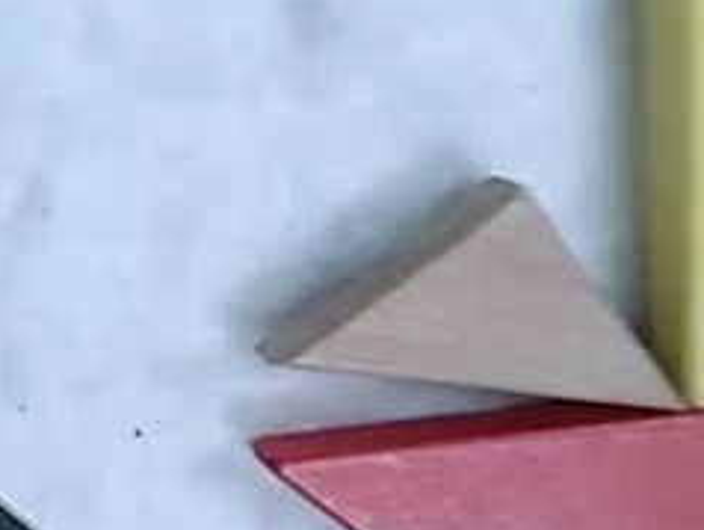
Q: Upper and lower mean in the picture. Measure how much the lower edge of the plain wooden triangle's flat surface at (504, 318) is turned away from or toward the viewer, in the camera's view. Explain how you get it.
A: Normal (right, down, forward): (0.35, 0.25, -0.91)
Result: away by 18 degrees
